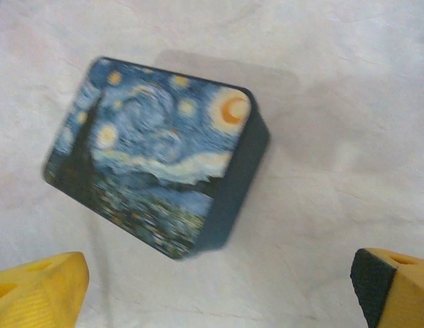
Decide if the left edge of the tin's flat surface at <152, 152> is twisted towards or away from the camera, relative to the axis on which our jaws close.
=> away from the camera
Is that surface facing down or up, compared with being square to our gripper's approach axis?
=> up
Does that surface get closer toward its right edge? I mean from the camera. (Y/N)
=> Y
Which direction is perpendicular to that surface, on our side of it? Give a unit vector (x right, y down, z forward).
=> (-0.38, -0.23, -0.90)
